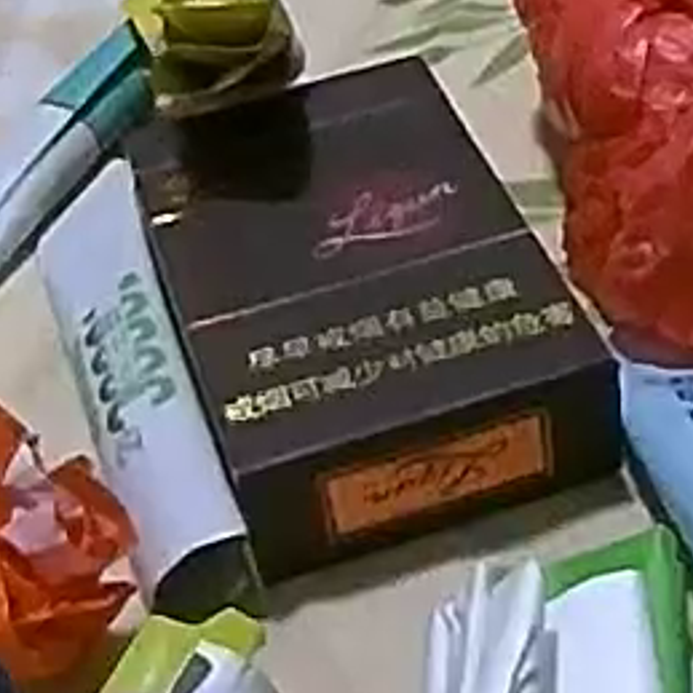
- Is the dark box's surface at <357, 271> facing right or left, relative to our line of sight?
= left
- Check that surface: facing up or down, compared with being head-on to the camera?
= up
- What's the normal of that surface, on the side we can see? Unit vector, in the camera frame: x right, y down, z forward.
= [-0.14, -0.74, -0.66]
